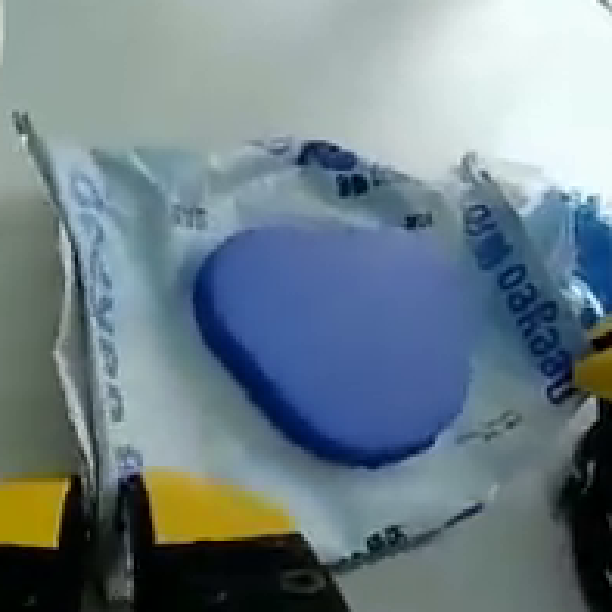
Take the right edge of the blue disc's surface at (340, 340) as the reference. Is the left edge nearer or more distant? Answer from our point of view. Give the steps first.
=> Normal (right, down, forward): [0.60, -0.42, -0.68]
Result: Nearer.
